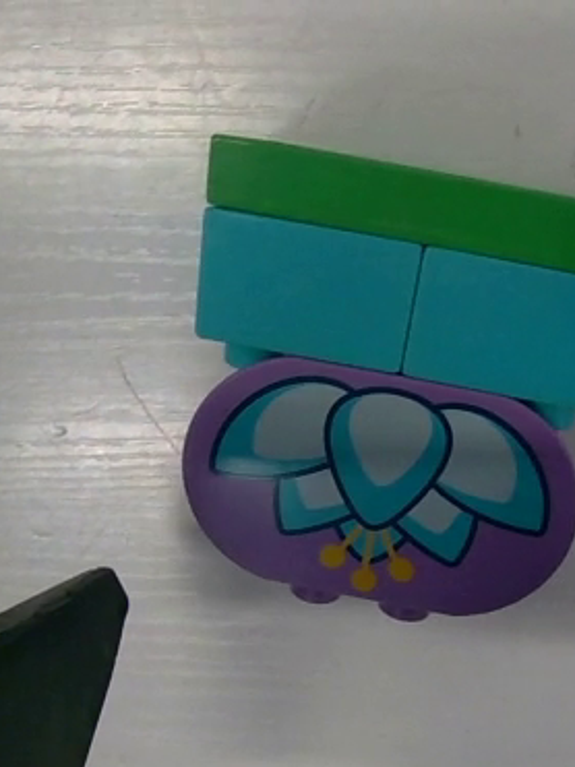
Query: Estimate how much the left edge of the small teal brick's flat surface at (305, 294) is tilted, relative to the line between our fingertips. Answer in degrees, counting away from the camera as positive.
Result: 4
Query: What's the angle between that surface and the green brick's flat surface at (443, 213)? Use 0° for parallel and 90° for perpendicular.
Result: 0 deg.
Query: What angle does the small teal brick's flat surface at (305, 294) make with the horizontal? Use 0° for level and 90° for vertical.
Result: 2 deg.
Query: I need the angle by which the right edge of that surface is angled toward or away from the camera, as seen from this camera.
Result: Toward by 9 deg.
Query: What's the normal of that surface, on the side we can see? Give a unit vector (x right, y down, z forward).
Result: x=-0.18, y=0.20, z=-0.96
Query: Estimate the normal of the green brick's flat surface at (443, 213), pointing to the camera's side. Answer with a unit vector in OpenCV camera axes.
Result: x=-0.18, y=0.20, z=-0.96
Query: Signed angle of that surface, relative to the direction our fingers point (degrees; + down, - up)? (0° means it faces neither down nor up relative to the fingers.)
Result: -31
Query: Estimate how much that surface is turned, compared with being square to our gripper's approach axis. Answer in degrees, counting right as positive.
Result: -4
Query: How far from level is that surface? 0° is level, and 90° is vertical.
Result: 2 deg.
